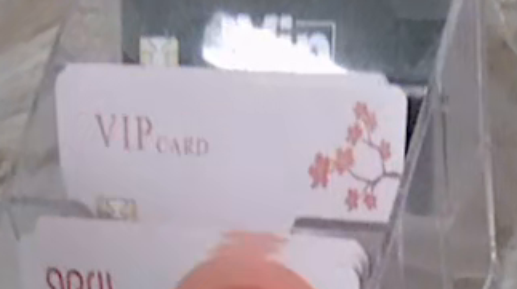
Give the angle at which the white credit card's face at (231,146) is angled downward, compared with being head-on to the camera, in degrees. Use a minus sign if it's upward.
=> -20
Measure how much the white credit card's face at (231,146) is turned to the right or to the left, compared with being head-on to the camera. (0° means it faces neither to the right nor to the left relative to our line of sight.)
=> To the left by 29 degrees.
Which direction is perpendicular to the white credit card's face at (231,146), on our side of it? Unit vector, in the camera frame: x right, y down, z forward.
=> (-0.45, -0.30, -0.84)
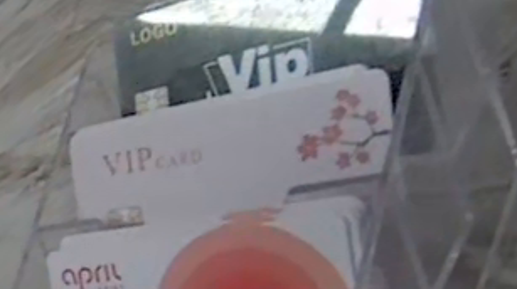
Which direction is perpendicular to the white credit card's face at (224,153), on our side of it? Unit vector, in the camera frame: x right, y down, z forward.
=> (-0.50, -0.09, -0.86)
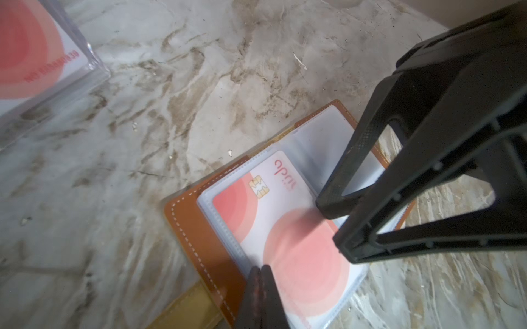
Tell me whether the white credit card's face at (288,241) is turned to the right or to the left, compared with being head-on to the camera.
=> To the right.
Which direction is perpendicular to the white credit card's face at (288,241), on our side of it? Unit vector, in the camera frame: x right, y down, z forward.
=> (0.26, -0.32, -0.91)
